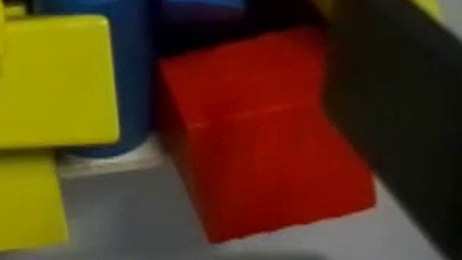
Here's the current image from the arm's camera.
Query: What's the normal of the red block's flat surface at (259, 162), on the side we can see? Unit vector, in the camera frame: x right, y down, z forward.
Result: x=0.28, y=0.53, z=-0.80
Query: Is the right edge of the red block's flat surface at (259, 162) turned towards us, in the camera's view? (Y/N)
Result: N
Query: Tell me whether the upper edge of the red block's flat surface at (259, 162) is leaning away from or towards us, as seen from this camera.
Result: towards
